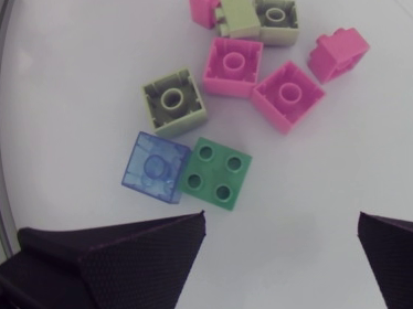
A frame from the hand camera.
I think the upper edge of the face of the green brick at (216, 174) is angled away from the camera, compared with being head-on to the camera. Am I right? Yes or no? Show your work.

Normal (right, down, forward): (-0.09, -0.24, -0.97)
Result: yes

